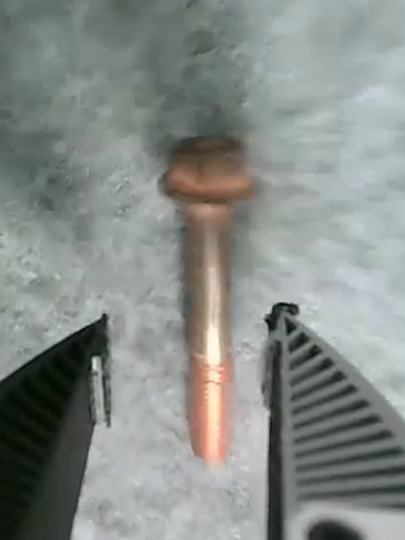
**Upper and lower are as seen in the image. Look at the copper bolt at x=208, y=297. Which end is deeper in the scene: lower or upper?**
lower

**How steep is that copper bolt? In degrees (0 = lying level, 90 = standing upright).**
6 deg

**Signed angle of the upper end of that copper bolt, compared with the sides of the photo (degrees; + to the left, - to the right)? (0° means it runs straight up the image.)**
0

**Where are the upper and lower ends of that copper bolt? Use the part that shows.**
x=207, y=137 and x=209, y=464

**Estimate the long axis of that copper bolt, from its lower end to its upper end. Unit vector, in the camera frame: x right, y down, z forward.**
(-0.01, -0.91, -0.40)

